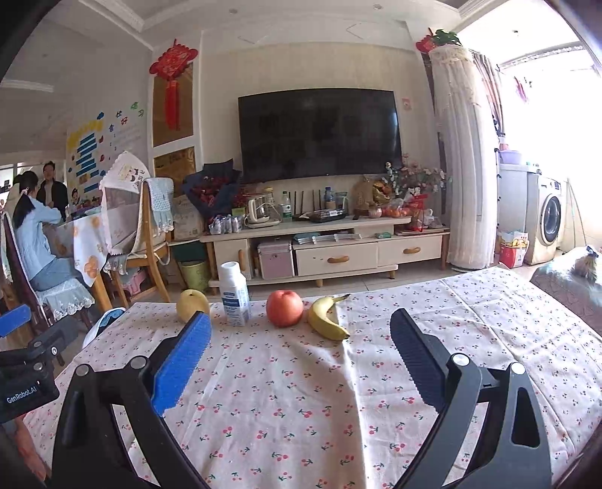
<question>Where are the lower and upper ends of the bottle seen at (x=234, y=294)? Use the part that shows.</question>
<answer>(x=240, y=326) and (x=229, y=261)</answer>
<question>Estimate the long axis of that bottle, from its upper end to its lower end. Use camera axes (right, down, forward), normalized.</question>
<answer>x=0.05, y=0.98, z=0.18</answer>
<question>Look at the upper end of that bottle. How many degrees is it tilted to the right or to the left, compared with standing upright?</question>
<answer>to the right by 4°</answer>
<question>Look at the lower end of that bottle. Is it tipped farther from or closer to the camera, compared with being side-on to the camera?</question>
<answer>farther from the camera</answer>
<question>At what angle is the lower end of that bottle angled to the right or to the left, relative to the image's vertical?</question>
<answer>to the right by 9°</answer>
